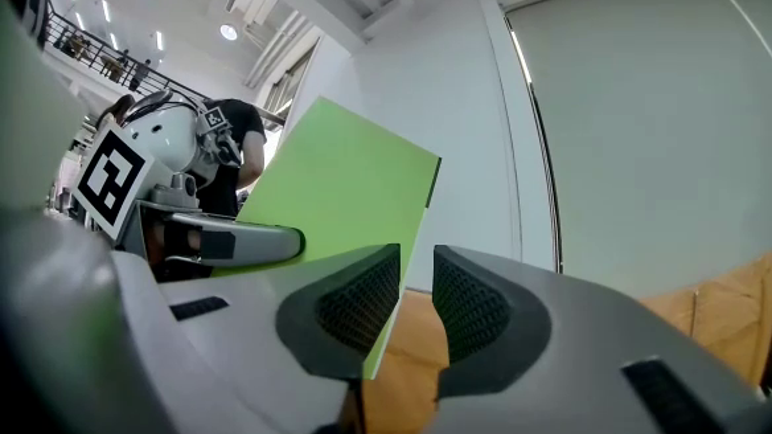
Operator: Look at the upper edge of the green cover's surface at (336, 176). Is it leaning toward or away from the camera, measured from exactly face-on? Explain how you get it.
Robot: Normal (right, down, forward): x=0.24, y=-0.12, z=-0.96
Result: away from the camera
